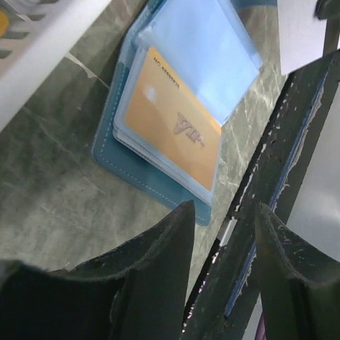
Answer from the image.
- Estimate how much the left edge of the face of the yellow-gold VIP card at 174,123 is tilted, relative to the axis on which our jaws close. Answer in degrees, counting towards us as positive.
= 63
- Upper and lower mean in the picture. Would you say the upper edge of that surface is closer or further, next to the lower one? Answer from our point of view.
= Further.
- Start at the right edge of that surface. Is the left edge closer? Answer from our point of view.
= Yep.
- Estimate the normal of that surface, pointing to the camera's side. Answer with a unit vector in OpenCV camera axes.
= x=0.77, y=-0.08, z=-0.63
